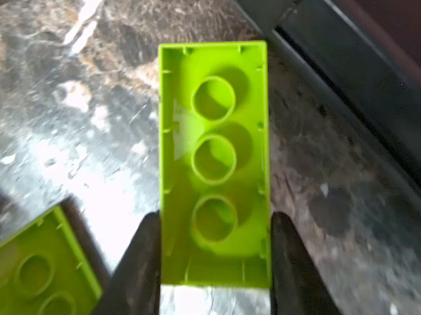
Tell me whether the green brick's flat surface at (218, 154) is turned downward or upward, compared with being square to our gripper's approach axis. Up.
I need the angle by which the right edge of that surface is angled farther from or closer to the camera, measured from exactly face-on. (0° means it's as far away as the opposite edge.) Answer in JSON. {"direction": "closer", "degrees": 7}
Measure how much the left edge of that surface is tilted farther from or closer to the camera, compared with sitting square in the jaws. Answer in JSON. {"direction": "farther", "degrees": 8}
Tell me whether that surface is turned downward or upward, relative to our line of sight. Down.
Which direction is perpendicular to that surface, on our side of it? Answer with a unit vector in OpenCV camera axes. [-0.14, 0.21, -0.97]
